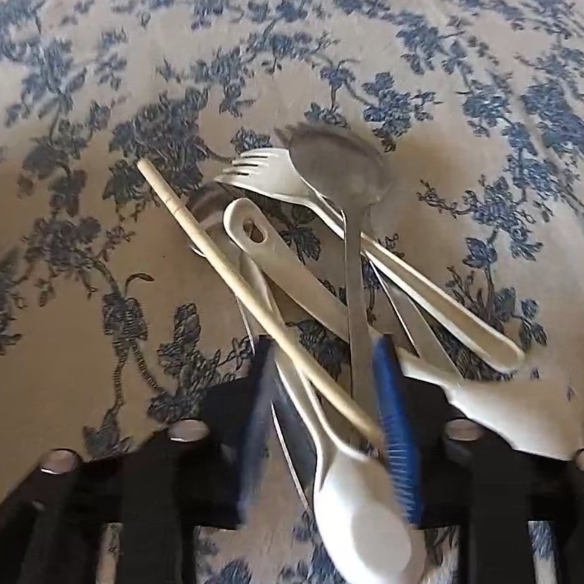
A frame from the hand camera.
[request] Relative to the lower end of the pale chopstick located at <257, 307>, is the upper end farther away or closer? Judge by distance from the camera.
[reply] farther away
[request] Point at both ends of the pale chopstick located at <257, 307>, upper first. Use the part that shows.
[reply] <139, 160> and <383, 445>
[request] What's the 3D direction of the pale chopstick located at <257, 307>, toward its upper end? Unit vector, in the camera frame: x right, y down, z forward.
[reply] x=-0.65, y=-0.73, z=0.21
